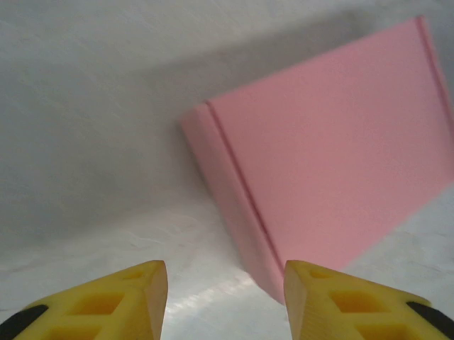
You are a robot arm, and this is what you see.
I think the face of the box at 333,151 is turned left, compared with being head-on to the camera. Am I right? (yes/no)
no
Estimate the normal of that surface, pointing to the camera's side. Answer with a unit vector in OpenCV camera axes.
x=0.37, y=-0.01, z=-0.93
